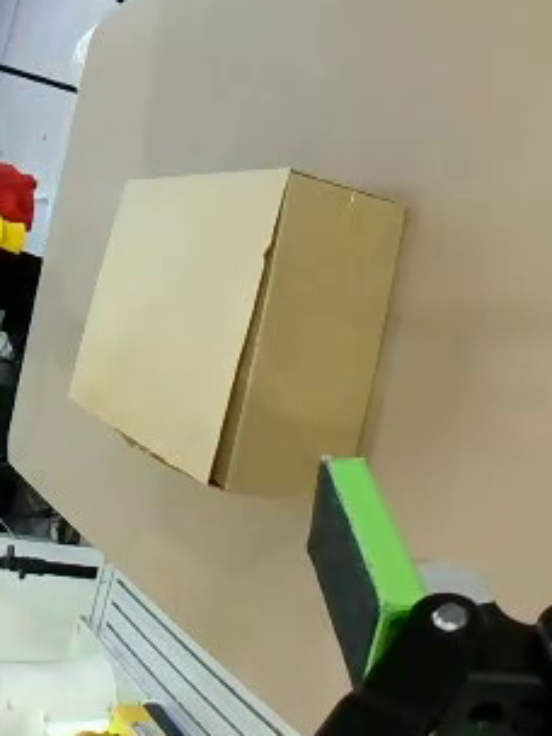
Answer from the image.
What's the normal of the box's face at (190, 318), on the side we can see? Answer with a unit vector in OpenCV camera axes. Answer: x=-0.83, y=-0.15, z=-0.54
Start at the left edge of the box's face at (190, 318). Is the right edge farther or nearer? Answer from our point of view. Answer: Nearer
